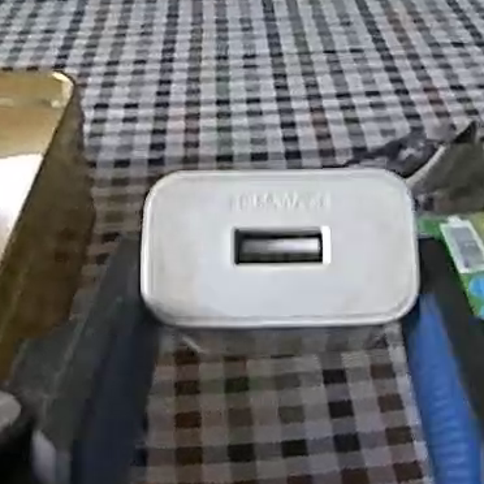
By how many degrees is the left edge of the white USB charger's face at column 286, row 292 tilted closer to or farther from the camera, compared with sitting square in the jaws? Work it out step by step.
Normal (right, down, forward): (-0.04, -0.26, -0.97)
Line between the fingertips: (1.00, 0.01, -0.03)
Result: 1 degree farther
